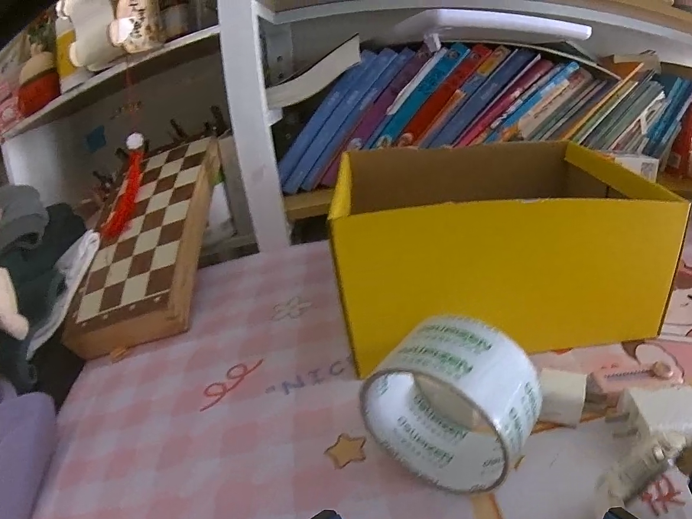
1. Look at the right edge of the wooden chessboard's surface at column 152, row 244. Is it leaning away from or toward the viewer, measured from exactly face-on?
toward the viewer
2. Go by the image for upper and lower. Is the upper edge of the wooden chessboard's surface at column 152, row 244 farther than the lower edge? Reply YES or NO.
YES
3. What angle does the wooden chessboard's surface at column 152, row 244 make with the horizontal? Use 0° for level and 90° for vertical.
25 degrees
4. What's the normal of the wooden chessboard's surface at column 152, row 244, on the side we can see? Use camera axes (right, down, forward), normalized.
(-0.14, -0.64, -0.76)
